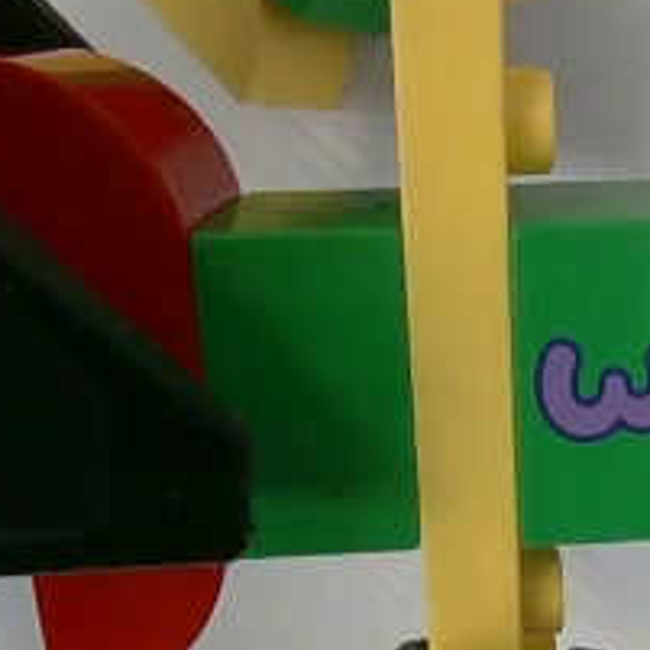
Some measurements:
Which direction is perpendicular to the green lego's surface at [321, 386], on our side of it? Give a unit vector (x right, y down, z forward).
x=-0.14, y=0.20, z=-0.97
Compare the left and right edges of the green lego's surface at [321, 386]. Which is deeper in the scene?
The left edge
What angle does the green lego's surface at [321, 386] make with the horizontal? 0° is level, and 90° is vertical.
25 deg
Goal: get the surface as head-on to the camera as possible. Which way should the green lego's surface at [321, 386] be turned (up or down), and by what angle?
Turn it 14 deg up
